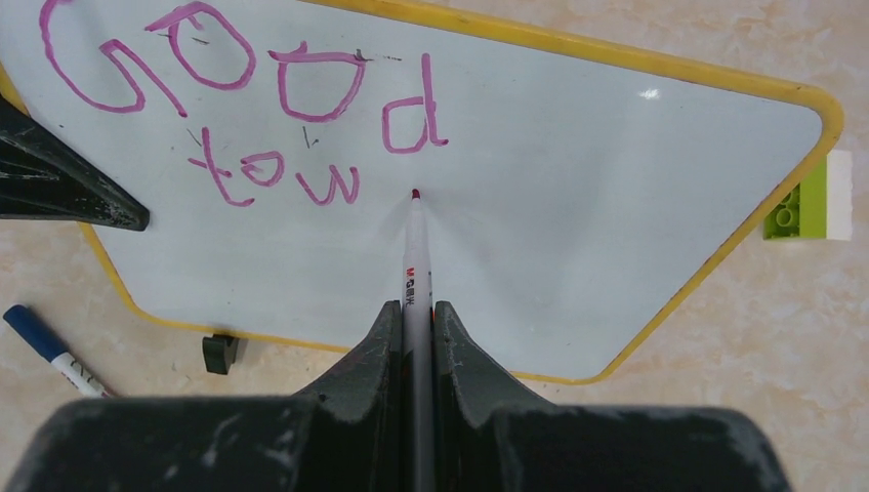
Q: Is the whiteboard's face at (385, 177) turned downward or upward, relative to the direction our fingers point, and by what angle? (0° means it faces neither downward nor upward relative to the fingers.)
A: upward by 4°
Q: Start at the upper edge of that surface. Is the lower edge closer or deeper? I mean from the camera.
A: deeper
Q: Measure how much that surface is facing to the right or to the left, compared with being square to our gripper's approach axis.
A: to the left by 4°
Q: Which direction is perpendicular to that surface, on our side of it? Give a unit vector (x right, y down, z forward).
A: x=-0.07, y=0.71, z=-0.70
